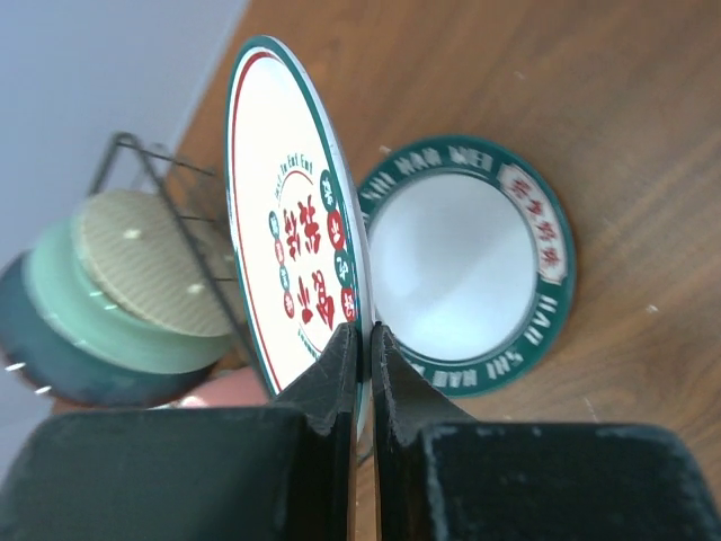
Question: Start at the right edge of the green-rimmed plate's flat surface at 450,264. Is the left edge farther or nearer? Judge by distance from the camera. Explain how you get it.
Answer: Normal (right, down, forward): [-0.60, 0.02, -0.80]
Result: Farther

